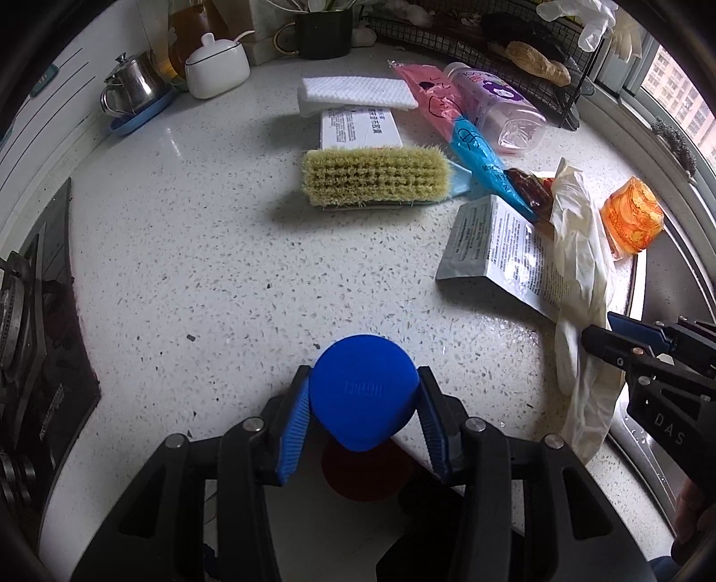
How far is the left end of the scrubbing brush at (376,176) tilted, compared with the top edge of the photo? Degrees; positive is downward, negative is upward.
3
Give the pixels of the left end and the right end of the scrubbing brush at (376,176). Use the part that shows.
(302,183) and (451,176)
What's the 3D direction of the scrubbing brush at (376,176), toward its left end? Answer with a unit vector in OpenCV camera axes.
x=-0.99, y=0.11, z=-0.07
